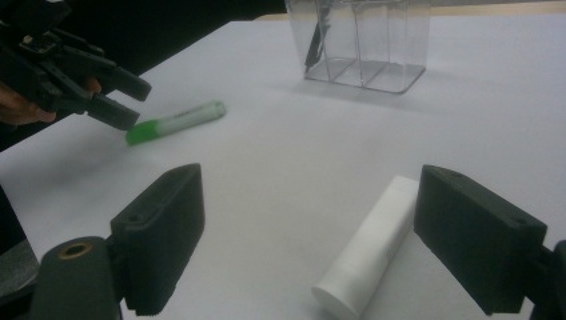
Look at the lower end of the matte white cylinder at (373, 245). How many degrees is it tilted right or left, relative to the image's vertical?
31° left
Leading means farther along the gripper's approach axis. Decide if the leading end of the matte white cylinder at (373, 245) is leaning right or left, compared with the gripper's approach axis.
right
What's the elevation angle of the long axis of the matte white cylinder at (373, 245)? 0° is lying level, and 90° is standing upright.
2°
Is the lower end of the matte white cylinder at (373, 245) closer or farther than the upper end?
closer
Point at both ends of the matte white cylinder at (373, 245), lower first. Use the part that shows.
(332, 314) and (412, 179)
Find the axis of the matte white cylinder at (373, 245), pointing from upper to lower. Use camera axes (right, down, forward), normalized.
x=-0.61, y=0.61, z=-0.51
